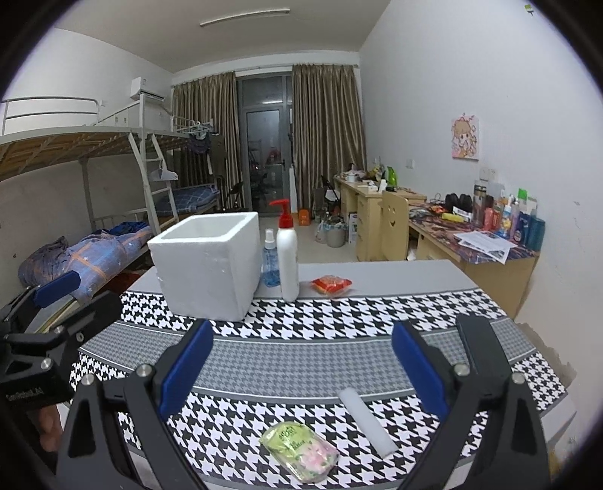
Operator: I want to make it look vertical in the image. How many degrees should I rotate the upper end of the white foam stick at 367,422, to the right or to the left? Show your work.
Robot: Ends: upper 344,389; lower 391,455
Result: turn it to the right by 36°
